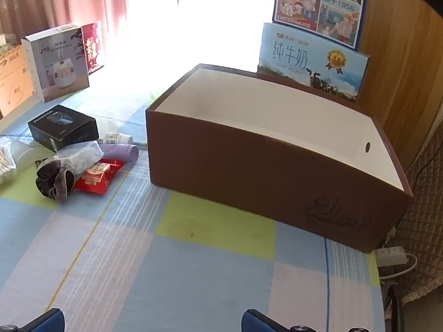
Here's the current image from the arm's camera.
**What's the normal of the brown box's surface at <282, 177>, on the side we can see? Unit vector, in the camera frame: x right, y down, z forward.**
x=-0.23, y=0.58, z=-0.78

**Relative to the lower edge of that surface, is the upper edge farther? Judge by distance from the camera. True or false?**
false

